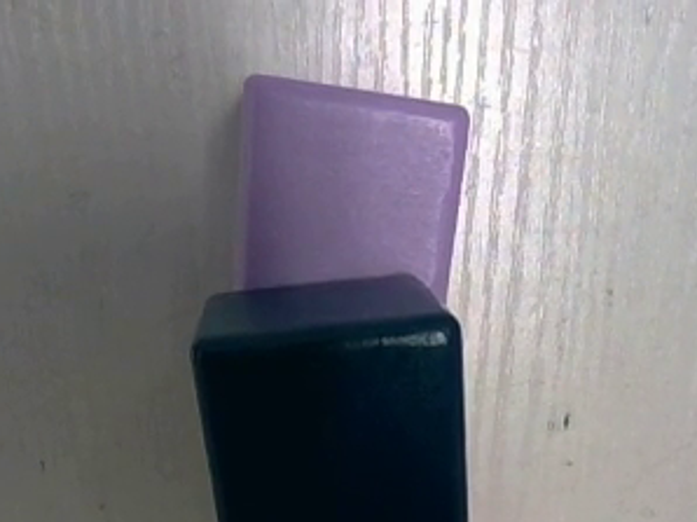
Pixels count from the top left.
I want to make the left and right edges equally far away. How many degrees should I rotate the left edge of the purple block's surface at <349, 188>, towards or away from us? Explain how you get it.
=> Normal (right, down, forward): x=0.09, y=0.09, z=-0.99
Result: turn it away from us by 5°
